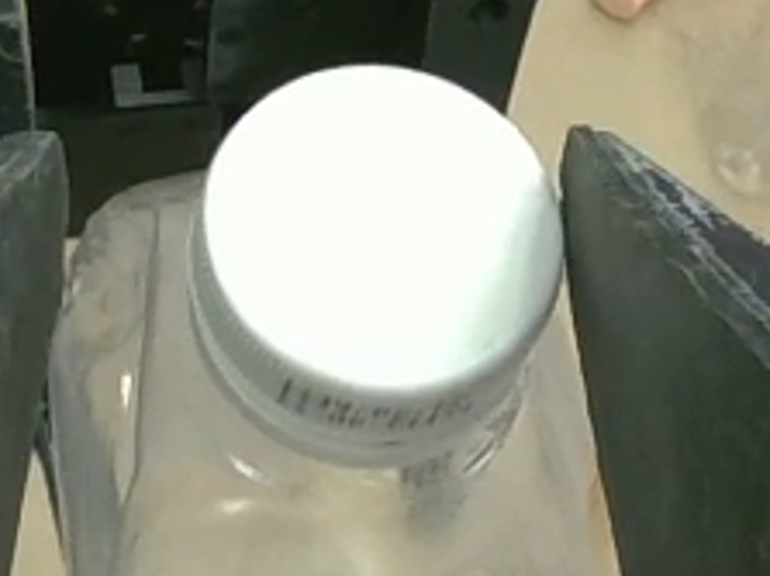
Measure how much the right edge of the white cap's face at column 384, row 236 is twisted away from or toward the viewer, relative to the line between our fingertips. 5 degrees away
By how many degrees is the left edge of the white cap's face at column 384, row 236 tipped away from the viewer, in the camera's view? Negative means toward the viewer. -8
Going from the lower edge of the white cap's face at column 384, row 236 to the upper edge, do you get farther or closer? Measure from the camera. farther
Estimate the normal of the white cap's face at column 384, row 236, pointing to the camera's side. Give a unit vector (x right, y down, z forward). (0.12, -0.41, -0.91)
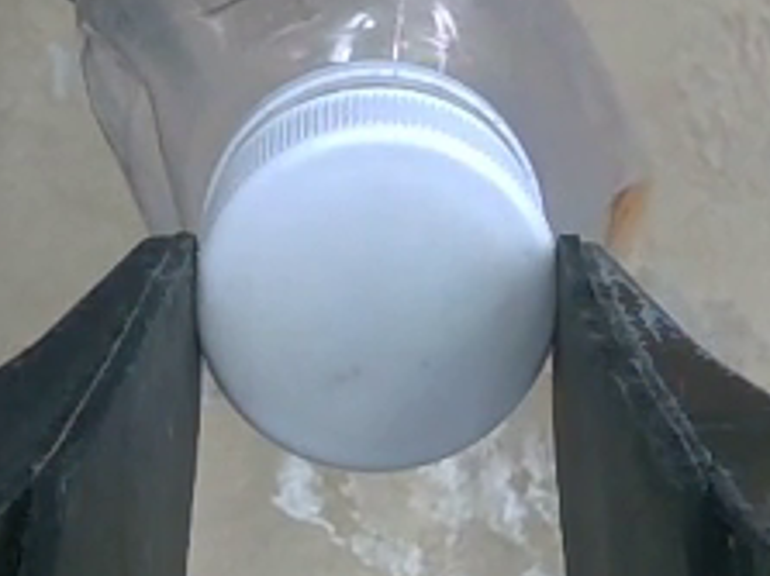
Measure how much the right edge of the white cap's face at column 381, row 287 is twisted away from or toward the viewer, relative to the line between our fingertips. 4 degrees away
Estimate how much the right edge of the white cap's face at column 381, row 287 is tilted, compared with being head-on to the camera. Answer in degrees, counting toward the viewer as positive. -3
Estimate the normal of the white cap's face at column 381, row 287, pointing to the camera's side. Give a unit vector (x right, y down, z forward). (0.06, 0.34, -0.94)
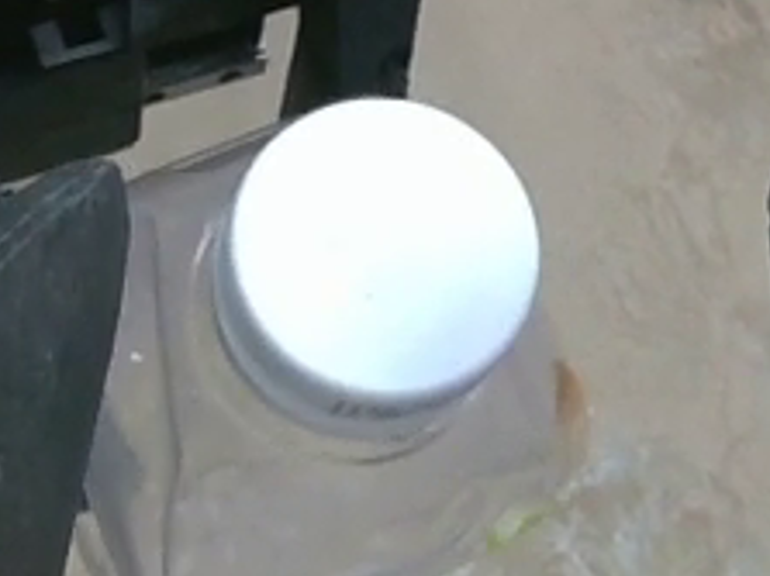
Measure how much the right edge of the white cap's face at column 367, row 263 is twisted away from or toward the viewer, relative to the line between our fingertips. 13 degrees away
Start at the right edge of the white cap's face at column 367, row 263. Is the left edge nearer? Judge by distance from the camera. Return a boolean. true
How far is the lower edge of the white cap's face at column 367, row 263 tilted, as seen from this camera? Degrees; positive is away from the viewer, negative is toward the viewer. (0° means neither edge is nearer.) -16
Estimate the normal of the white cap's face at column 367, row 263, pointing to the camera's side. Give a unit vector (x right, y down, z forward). (0.18, -0.26, -0.95)
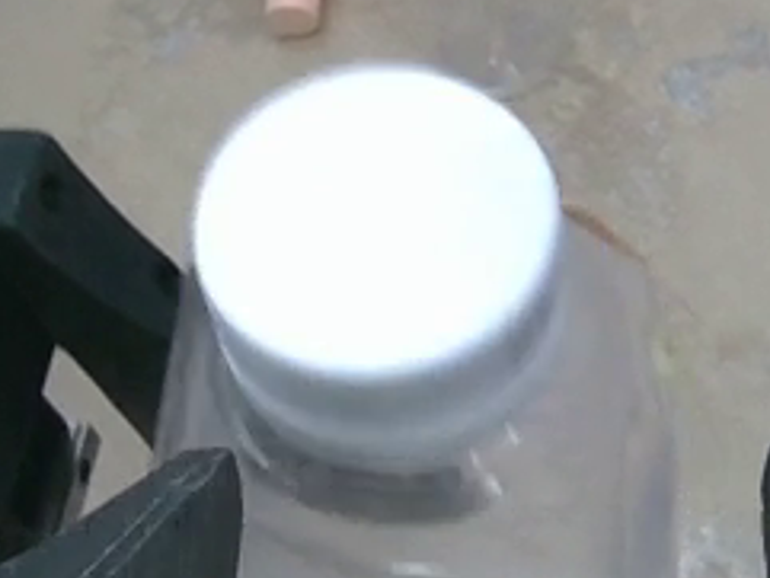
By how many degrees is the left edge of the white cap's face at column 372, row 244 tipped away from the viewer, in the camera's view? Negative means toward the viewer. 3
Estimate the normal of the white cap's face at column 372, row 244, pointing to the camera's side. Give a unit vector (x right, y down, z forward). (-0.05, -0.43, -0.90)
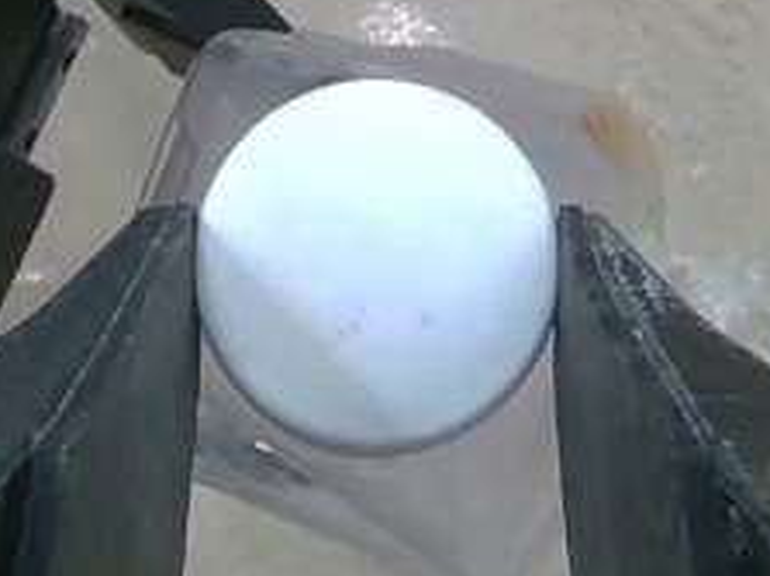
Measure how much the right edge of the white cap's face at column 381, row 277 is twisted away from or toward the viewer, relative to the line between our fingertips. 3 degrees away
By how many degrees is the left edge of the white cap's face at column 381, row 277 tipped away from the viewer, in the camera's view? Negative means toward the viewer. -3
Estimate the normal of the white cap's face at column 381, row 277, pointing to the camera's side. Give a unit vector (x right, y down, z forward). (0.05, 0.15, -0.99)
